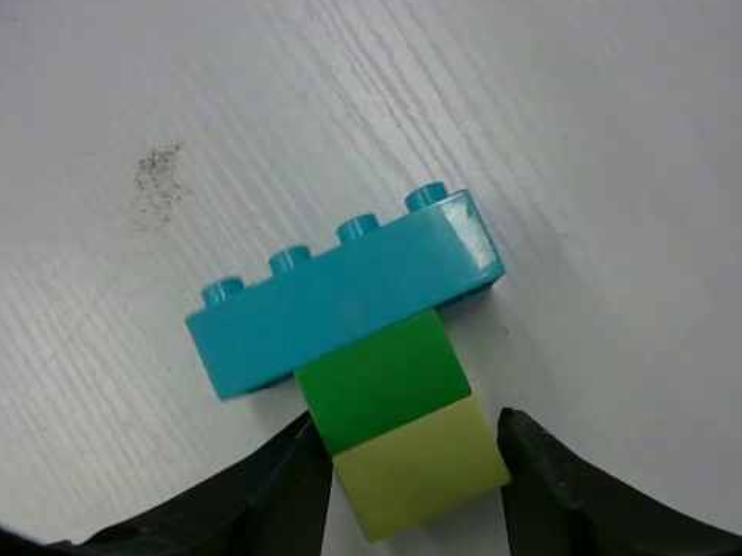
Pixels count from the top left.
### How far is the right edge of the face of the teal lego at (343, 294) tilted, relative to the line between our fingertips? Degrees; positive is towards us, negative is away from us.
2

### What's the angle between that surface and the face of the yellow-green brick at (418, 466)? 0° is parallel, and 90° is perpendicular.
1°

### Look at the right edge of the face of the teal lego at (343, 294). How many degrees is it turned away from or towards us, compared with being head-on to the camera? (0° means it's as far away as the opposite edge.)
towards by 10°

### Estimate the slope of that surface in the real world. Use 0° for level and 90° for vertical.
1°

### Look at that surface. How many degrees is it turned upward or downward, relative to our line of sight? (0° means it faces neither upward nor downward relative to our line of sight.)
up by 4°

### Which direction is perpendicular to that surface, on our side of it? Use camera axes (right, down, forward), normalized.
x=-0.12, y=-0.10, z=-0.99

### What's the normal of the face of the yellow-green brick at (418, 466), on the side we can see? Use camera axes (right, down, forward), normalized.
x=-0.11, y=-0.10, z=-0.99

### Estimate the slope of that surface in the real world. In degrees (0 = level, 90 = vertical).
0°

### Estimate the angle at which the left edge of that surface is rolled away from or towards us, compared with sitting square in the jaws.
away by 1°

